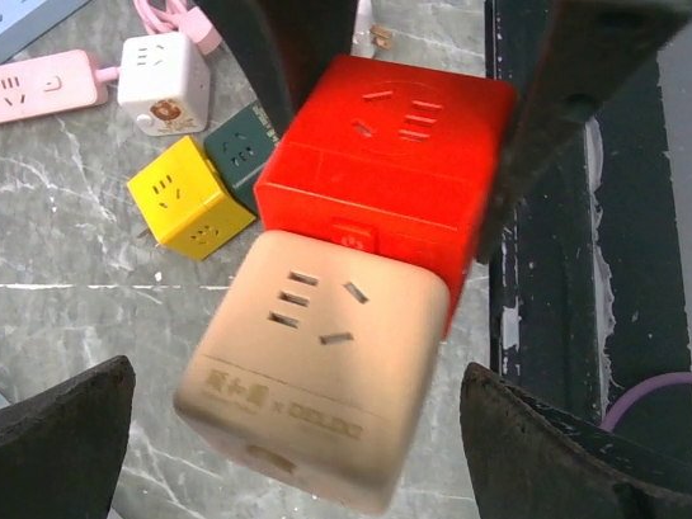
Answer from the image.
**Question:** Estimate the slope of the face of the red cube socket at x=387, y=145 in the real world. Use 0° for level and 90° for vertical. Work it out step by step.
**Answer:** Normal (right, down, forward): [-0.05, -0.58, -0.81]
Up: [-0.13, -0.31, -0.94]
Result: 18 degrees

